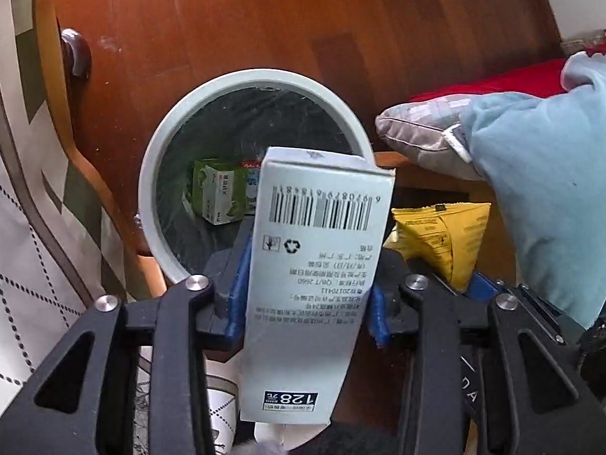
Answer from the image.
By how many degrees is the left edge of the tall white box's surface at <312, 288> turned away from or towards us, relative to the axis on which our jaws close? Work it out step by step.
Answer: Normal (right, down, forward): x=0.08, y=0.35, z=-0.93
Line between the fingertips: x=1.00, y=0.00, z=0.01
Result: towards us by 4°
